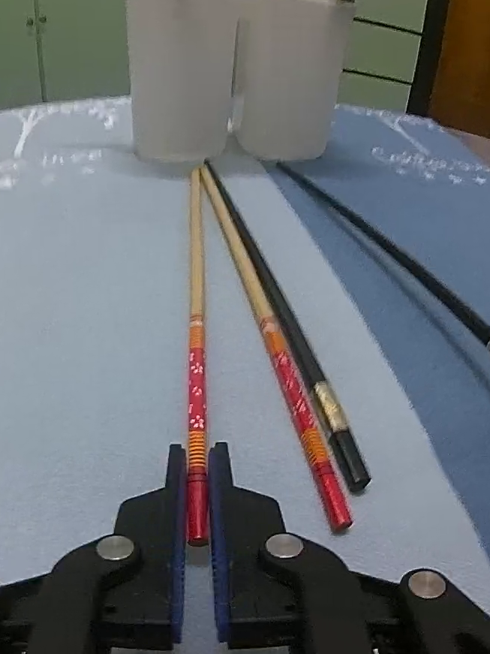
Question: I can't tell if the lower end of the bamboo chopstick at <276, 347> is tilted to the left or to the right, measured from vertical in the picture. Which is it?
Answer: to the right

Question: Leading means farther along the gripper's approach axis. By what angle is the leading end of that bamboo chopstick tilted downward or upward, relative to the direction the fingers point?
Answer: 30 degrees upward

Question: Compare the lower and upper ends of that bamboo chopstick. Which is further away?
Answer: the upper end

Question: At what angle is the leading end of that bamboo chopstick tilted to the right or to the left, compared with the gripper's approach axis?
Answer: 11 degrees to the left

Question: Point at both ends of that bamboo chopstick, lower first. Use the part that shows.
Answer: <342, 530> and <201, 167>

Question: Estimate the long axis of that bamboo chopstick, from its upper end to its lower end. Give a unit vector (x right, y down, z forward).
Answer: (0.24, 0.68, -0.69)

